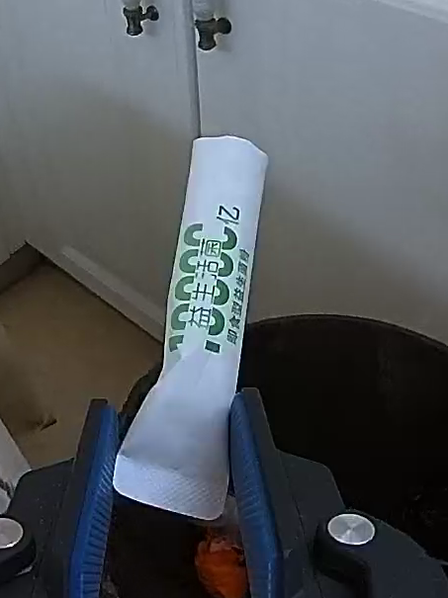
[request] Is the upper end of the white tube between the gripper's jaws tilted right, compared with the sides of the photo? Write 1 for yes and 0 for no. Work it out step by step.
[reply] Ends: upper column 235, row 137; lower column 169, row 513
Result: 1
